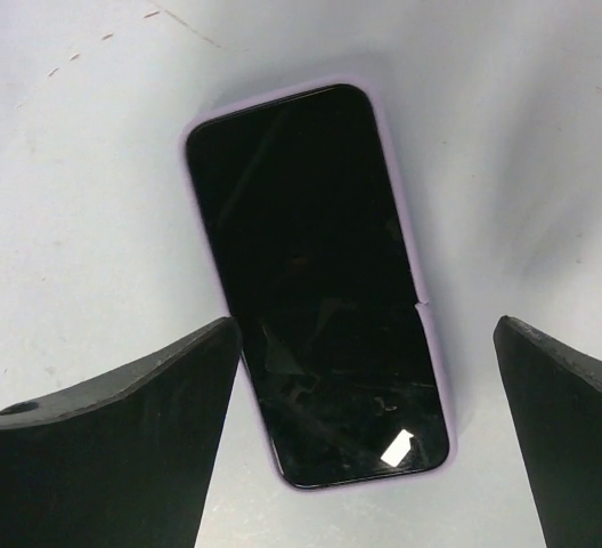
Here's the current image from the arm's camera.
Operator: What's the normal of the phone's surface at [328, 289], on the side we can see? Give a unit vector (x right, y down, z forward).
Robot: [-0.25, 0.17, -0.95]
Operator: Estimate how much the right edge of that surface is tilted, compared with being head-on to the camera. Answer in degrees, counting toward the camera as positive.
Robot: 11
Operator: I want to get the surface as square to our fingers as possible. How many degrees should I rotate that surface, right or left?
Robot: Turn it right by 8 degrees.
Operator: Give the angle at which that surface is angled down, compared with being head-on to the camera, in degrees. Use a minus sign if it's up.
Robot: 12
